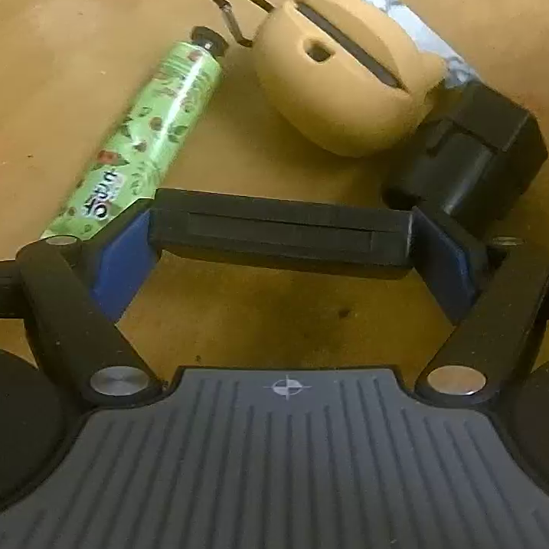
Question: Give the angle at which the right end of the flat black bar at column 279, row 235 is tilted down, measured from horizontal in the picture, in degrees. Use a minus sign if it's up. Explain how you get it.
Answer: Ends: right column 414, row 248; left column 145, row 216
Result: 7

